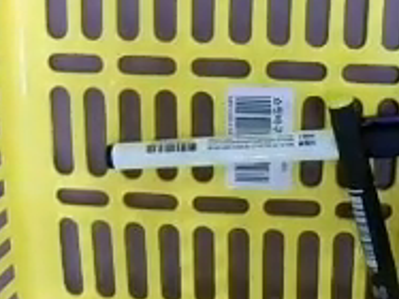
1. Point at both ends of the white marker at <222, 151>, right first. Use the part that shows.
<336, 145> and <109, 157>
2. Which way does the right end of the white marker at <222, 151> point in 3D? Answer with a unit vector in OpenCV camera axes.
(0.99, -0.05, -0.13)
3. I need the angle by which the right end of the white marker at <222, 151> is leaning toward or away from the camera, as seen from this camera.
toward the camera by 6°
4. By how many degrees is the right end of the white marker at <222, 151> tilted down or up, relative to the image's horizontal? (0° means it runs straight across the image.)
up by 3°
